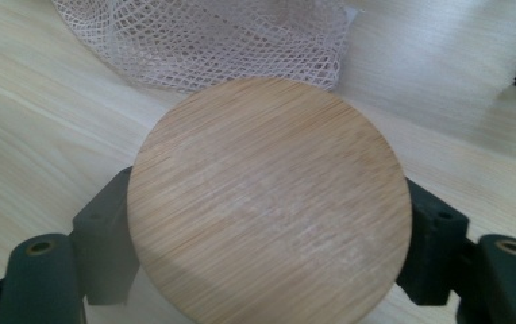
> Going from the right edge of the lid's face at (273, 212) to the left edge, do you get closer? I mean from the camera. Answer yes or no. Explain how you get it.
Normal (right, down, forward): [0.09, -0.34, -0.94]
Result: yes
